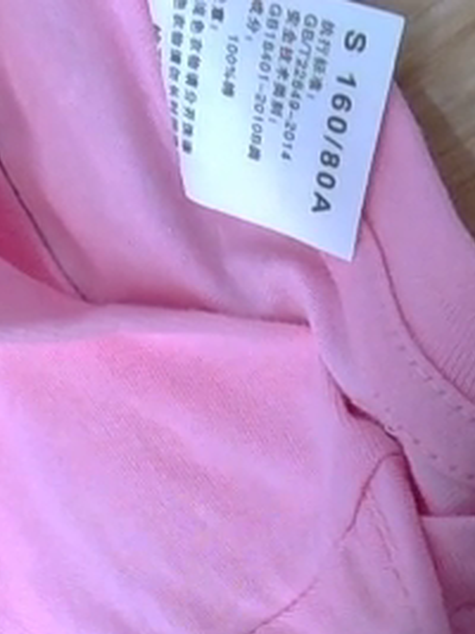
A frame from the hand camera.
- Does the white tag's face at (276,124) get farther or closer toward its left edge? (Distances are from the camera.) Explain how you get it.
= Normal (right, down, forward): [-0.48, 0.30, -0.82]
Result: Farther
